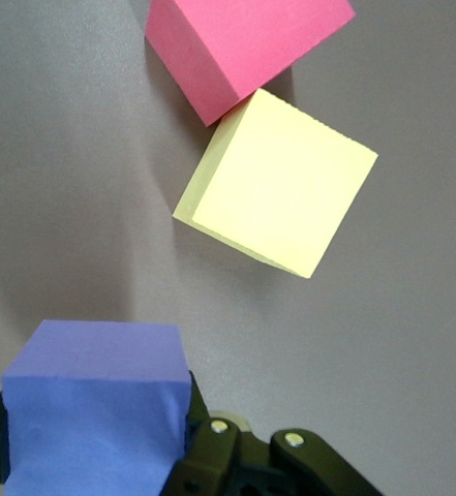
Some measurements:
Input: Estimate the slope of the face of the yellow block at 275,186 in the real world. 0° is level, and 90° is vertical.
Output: 1°
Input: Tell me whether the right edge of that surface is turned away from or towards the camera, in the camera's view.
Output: away
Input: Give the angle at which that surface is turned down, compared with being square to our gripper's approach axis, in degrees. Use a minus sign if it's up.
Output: 2
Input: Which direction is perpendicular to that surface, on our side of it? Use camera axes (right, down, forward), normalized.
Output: [0.26, 0.10, -0.96]
